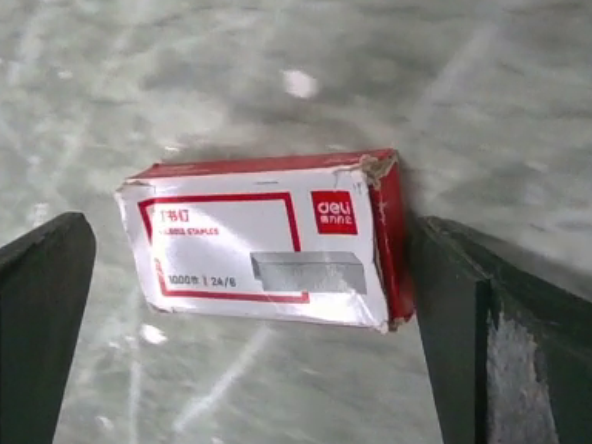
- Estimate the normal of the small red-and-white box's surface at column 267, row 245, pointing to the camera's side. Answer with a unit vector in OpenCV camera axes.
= (-0.42, 0.38, -0.82)
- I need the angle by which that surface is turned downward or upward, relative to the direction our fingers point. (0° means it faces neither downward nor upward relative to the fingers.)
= 31° up
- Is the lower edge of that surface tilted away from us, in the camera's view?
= yep
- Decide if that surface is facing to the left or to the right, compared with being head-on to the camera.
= left
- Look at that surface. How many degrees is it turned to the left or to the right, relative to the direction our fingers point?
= 30° left
